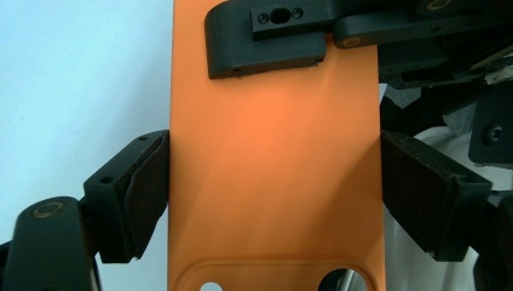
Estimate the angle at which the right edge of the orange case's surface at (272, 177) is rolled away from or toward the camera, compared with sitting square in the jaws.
1° toward the camera.
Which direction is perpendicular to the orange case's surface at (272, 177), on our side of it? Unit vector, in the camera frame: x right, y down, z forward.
(-0.01, -0.01, -1.00)
